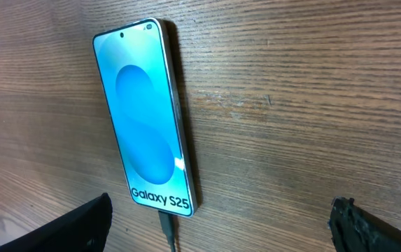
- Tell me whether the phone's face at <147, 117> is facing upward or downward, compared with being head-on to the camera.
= Down.
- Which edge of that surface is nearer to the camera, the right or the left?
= Right.
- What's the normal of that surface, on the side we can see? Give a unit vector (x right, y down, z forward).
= x=-0.51, y=0.30, z=-0.81
